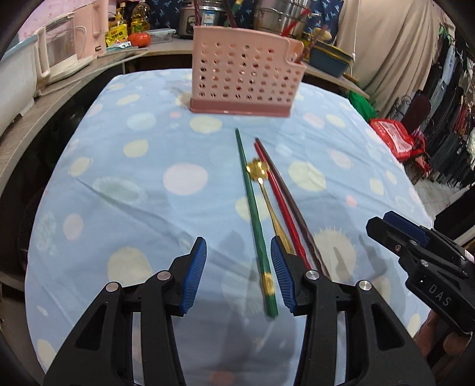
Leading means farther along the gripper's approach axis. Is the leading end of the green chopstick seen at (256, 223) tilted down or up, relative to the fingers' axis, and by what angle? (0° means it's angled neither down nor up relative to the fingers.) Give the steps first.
Ends: upper (236, 128); lower (272, 318)
Axis, lower to upper (right, down, forward): x=-0.12, y=-0.82, z=0.57
Fingers: x=-0.01, y=-0.27, z=0.96
Result: 40° up
